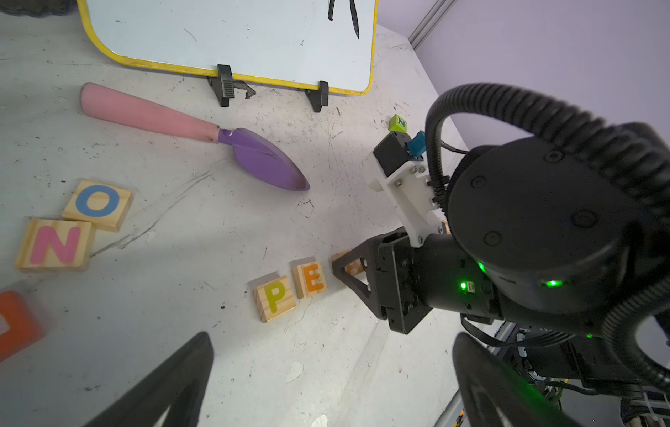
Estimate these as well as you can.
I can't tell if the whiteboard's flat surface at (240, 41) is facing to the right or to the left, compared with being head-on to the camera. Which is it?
right
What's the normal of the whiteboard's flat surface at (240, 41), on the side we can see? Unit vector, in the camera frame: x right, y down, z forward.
x=0.62, y=0.25, z=-0.74
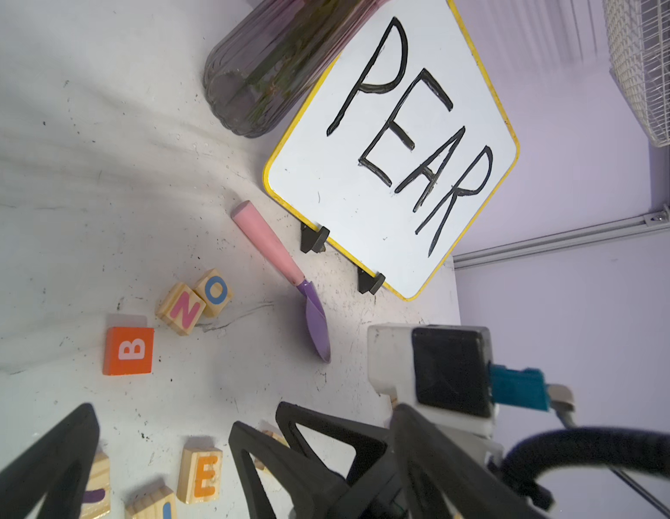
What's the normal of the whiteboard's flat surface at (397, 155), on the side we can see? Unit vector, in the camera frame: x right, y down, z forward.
x=0.57, y=0.36, z=-0.74
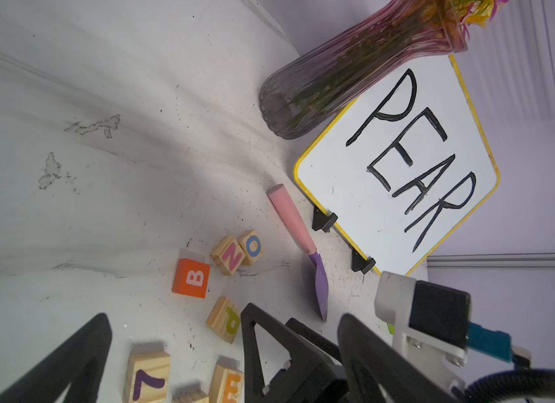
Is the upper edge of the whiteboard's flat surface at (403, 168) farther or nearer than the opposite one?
nearer
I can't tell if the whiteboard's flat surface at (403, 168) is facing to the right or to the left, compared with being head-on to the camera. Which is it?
right
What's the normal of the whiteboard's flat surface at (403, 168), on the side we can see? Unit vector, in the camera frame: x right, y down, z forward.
x=0.39, y=0.31, z=-0.87
